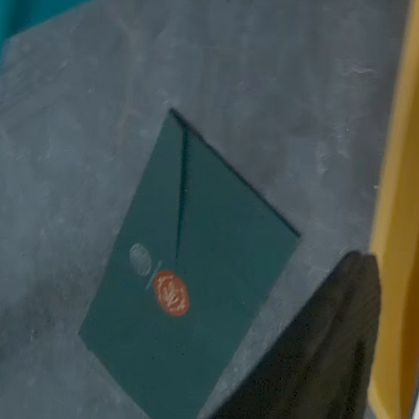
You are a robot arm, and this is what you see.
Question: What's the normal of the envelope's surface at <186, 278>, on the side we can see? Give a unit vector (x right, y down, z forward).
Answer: [-0.71, 0.45, -0.55]

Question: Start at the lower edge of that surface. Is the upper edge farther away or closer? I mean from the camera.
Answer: closer

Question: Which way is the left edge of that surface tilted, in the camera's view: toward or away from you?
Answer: away from me

